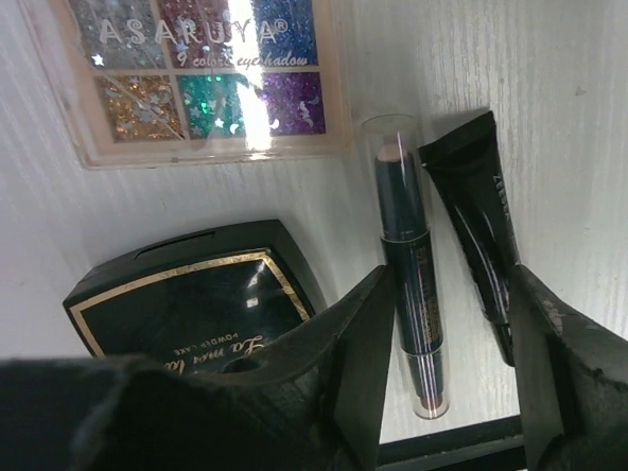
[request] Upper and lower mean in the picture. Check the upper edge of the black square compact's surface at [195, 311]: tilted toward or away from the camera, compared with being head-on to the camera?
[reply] Toward the camera
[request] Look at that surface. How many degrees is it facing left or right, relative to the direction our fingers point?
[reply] Right by 12 degrees
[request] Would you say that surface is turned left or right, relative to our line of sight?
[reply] Left
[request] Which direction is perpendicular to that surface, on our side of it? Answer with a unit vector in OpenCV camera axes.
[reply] (-0.08, 0.43, -0.90)
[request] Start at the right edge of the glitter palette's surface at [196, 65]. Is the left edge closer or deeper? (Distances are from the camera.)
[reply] Deeper
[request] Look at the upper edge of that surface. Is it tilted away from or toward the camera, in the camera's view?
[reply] Toward the camera
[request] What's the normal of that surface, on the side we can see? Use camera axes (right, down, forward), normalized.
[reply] (-0.10, 0.47, -0.87)
